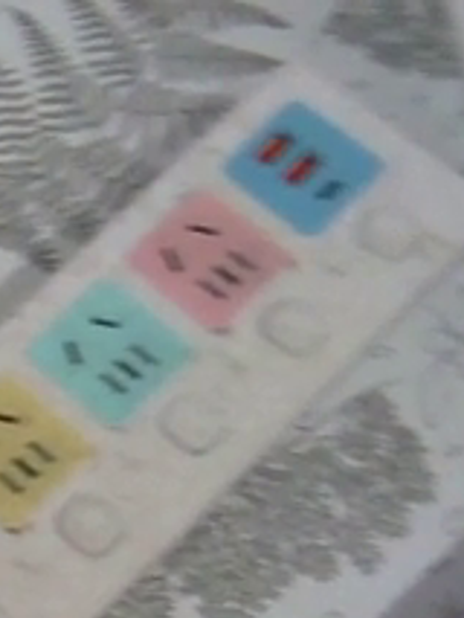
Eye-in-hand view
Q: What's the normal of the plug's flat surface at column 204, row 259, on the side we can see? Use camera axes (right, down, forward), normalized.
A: [0.30, -0.52, -0.80]
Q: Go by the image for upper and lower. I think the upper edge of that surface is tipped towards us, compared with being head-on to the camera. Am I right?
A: no
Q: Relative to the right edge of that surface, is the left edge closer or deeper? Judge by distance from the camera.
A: closer
